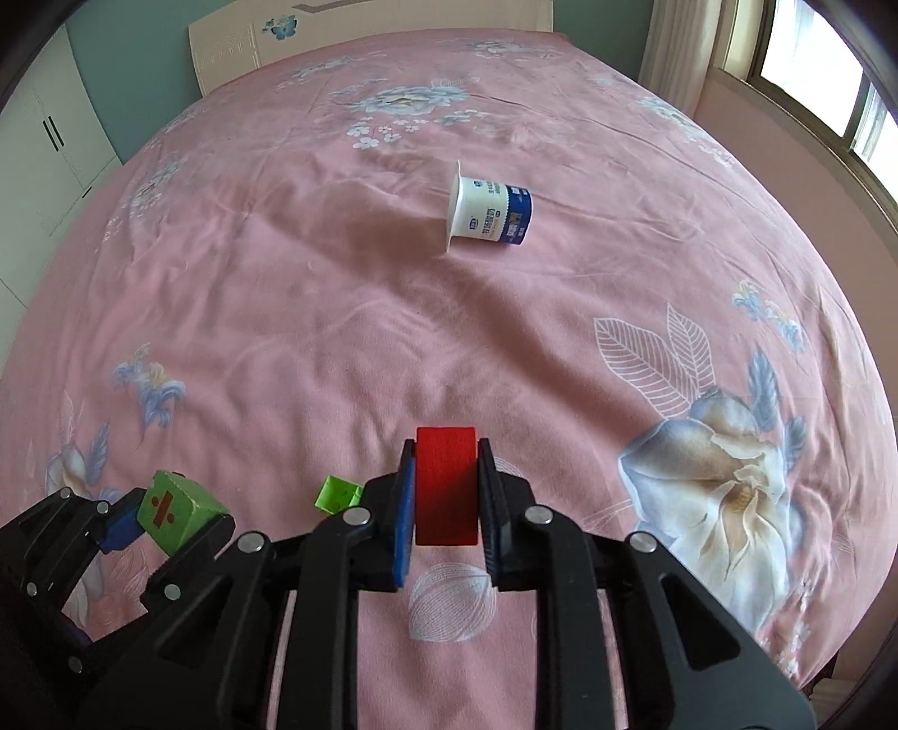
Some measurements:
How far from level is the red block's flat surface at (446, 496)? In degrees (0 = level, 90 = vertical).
10 deg
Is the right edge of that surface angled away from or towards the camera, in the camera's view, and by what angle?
towards by 2 deg
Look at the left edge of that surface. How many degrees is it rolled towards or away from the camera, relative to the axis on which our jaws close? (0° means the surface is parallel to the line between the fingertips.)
away by 3 deg
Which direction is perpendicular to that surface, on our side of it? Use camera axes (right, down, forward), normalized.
x=-0.03, y=-0.32, z=-0.95
